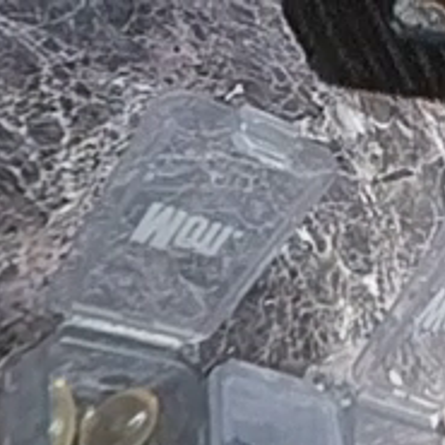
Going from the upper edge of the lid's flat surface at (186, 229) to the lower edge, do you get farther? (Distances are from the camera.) Yes.
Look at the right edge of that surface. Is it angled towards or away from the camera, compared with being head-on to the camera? Away.
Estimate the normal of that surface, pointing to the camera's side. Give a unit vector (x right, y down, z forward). x=0.26, y=0.62, z=-0.74
